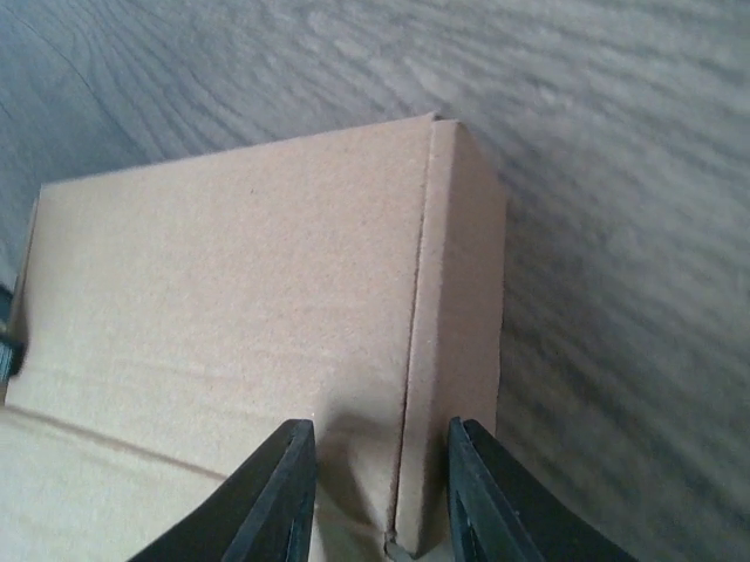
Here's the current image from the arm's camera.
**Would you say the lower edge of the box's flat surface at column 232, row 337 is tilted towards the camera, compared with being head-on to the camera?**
yes

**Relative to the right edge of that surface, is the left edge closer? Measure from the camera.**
no

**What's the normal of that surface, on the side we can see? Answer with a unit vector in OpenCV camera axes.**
x=-0.50, y=-0.20, z=-0.84

